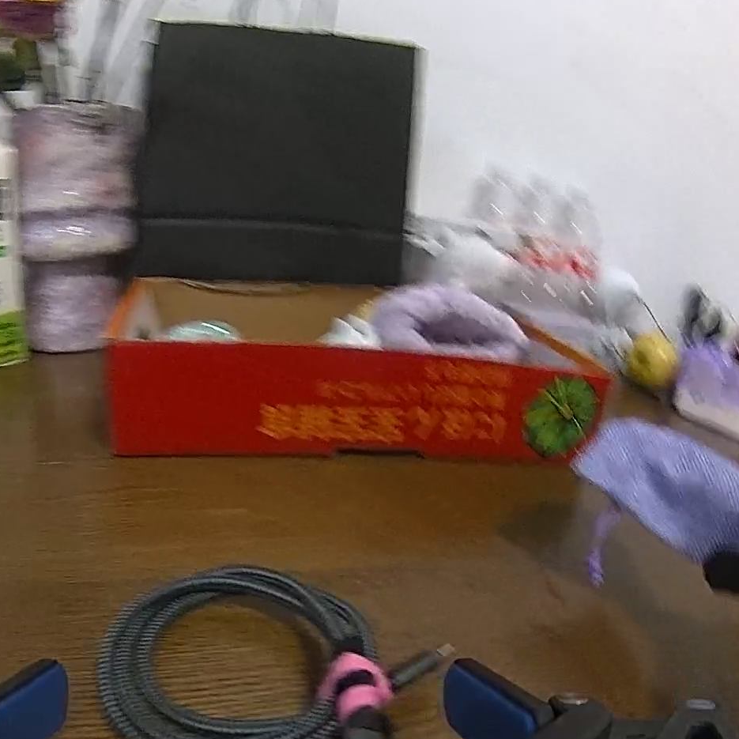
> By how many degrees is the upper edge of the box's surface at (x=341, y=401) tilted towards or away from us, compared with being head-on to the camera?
24 degrees towards
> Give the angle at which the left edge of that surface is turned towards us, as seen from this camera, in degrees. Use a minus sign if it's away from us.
14
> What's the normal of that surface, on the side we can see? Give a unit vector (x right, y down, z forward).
x=0.26, y=0.35, z=-0.90
